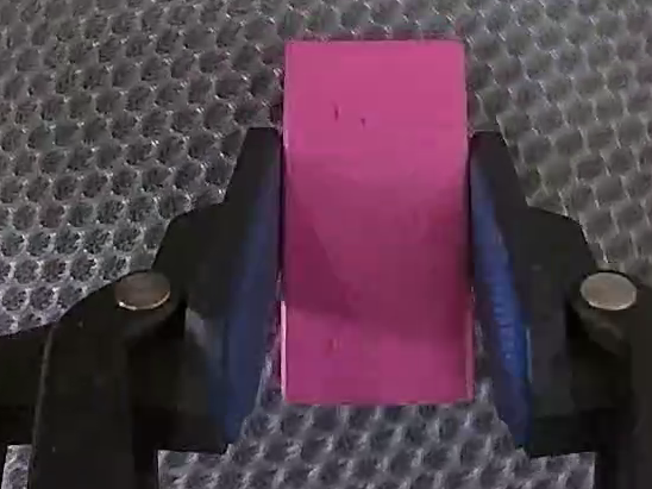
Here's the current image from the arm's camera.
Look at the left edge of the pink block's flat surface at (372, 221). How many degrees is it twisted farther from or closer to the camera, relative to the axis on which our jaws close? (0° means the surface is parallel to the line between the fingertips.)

4° farther

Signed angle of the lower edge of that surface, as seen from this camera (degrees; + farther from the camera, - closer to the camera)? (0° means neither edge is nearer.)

1

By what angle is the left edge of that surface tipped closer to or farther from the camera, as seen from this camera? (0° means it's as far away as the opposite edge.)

4° farther

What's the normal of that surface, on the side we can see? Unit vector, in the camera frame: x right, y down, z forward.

x=-0.14, y=0.04, z=-0.99

